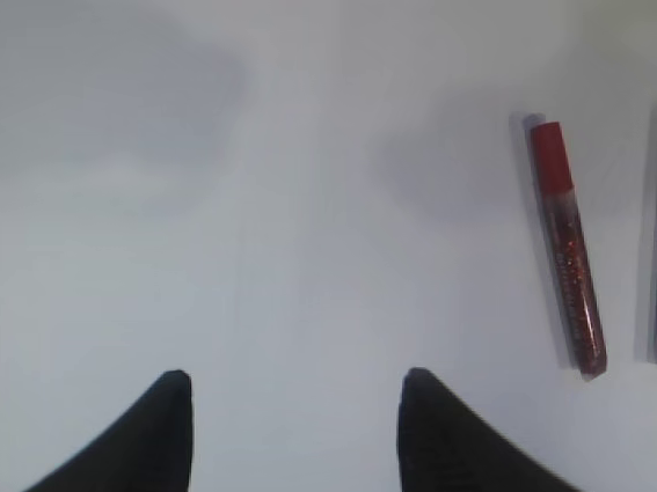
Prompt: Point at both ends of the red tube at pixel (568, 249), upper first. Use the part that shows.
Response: (544, 124) and (593, 377)

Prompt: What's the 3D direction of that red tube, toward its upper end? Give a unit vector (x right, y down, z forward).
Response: [-0.25, -0.96, -0.16]

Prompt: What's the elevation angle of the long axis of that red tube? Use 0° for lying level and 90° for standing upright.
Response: 0°.

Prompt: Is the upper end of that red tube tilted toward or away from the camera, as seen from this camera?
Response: Toward.

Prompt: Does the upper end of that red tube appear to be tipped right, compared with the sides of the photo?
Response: No.

